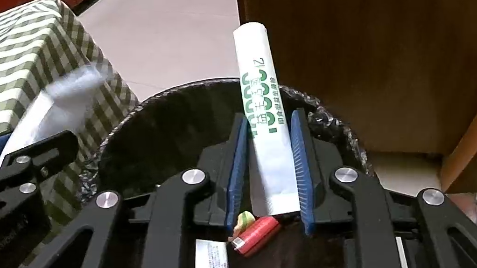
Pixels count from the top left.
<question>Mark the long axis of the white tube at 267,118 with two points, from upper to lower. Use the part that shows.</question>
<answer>249,22 and 286,213</answer>
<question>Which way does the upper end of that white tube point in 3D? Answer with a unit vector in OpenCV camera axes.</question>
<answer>x=-0.12, y=-0.92, z=0.37</answer>
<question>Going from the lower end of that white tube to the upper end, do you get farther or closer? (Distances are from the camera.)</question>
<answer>Farther.</answer>
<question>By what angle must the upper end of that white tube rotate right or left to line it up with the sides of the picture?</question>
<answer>Turn it 11 degrees right.</answer>
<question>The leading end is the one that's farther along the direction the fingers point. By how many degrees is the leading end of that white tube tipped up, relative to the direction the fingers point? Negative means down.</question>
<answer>38</answer>
